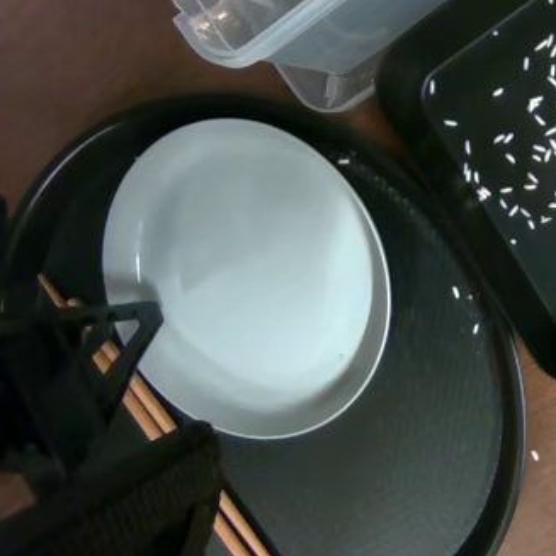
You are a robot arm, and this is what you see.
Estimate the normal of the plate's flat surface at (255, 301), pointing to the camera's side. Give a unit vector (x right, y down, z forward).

x=-0.53, y=0.21, z=-0.82

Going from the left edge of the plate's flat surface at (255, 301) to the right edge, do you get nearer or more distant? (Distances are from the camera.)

nearer

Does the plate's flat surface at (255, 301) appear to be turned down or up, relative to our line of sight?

down

